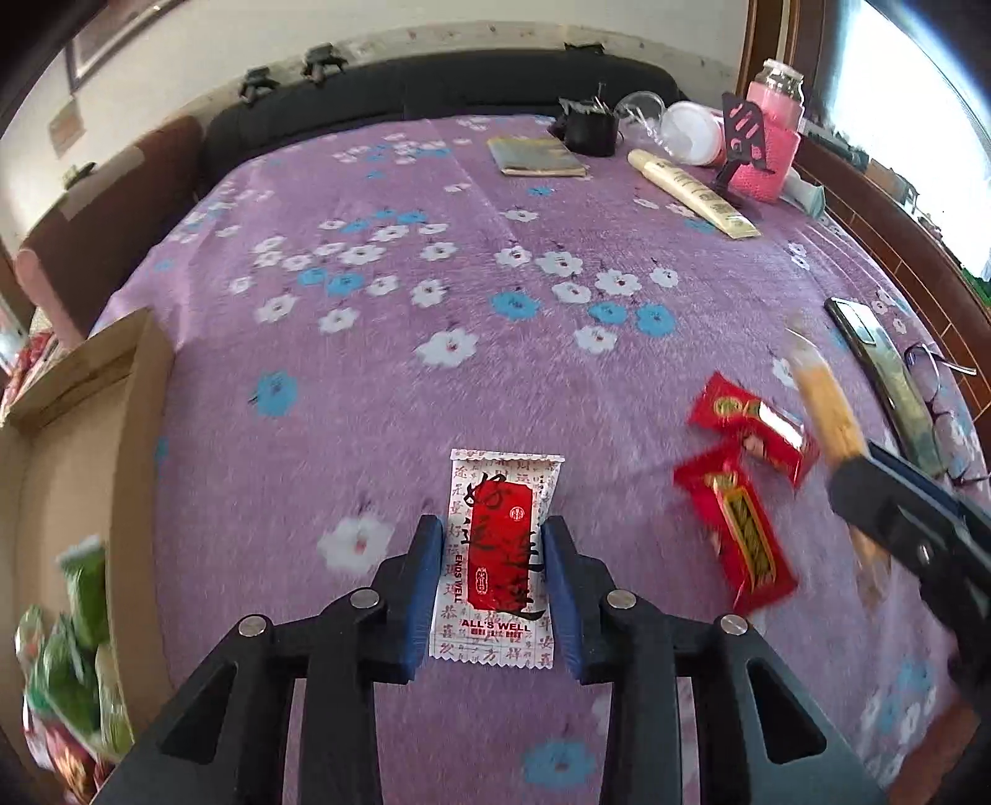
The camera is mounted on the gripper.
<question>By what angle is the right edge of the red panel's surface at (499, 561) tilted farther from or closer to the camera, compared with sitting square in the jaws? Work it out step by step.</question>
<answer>Normal (right, down, forward): x=-0.08, y=-0.43, z=-0.90
Line between the fingertips: x=1.00, y=0.01, z=0.03
Result: Closer by 6 degrees.</answer>
